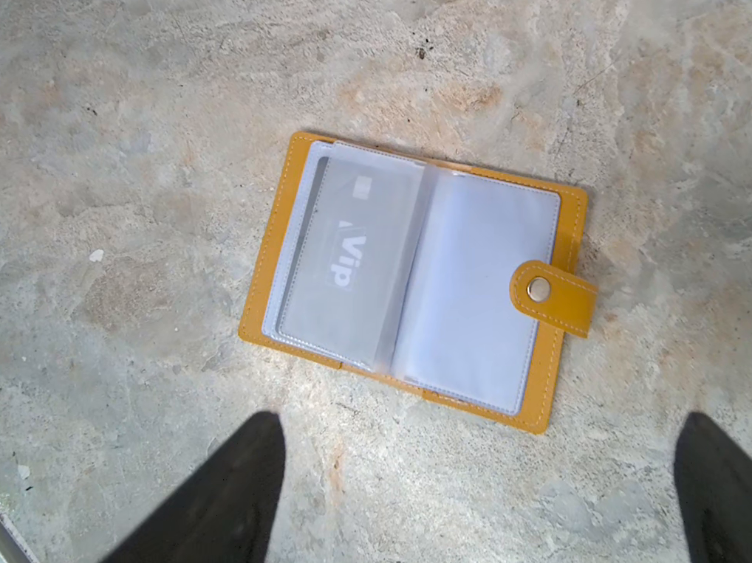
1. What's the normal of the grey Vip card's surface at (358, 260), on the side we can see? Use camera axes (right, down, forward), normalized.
[-0.40, 0.00, -0.92]
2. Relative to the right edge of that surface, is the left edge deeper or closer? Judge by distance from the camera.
Deeper.
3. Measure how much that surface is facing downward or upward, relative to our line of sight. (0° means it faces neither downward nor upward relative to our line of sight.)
Up by 2 deg.
